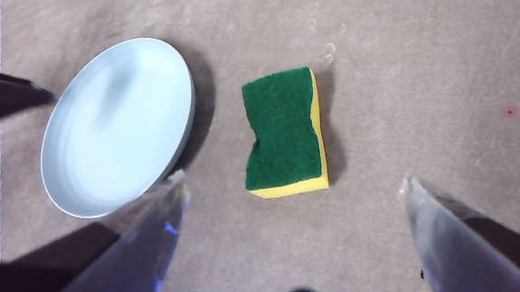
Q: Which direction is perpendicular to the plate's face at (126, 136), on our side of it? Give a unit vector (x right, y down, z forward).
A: (-0.47, -0.29, -0.84)
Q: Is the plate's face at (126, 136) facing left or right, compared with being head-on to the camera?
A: Left
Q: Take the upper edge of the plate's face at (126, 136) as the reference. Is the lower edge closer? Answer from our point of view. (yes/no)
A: Yes
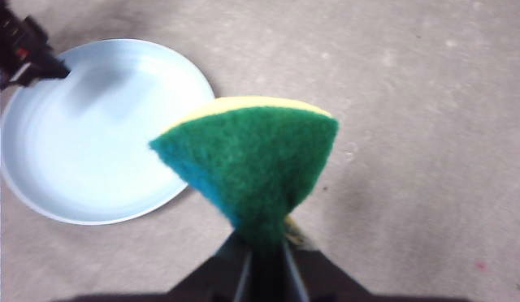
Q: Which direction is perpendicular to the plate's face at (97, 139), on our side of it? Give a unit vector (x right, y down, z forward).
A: (0.06, -0.42, -0.91)
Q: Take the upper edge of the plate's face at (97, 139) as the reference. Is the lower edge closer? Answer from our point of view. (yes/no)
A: Yes
